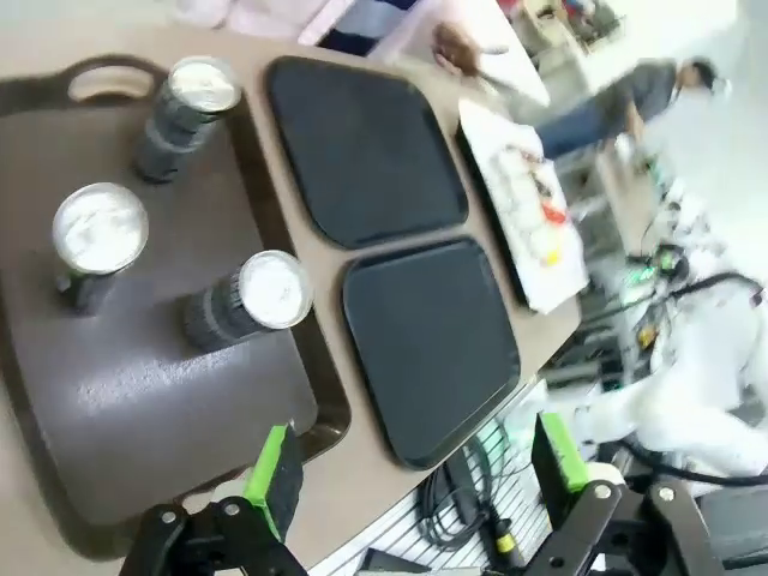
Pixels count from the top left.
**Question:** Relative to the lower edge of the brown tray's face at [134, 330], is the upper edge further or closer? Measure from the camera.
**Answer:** further

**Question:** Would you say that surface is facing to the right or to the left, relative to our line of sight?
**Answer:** right

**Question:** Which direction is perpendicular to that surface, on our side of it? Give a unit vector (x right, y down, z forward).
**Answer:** x=0.69, y=-0.25, z=-0.68

